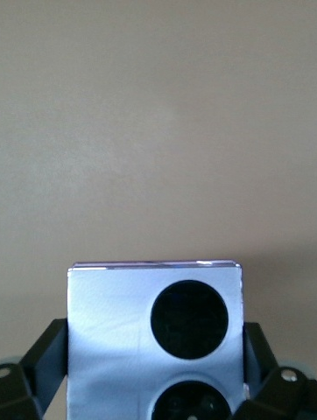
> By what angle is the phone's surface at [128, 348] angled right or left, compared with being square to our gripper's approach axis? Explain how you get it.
Normal (right, down, forward): (-0.11, -0.10, -0.99)
Fingers: (0.06, -0.11, 0.99)
Result: 3° left
